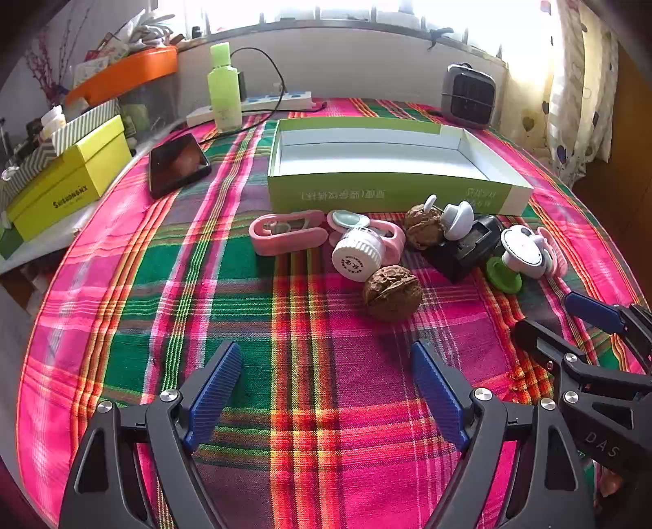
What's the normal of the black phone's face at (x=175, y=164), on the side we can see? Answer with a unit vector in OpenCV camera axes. x=0.02, y=-0.62, z=-0.79
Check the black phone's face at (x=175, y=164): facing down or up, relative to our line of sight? up
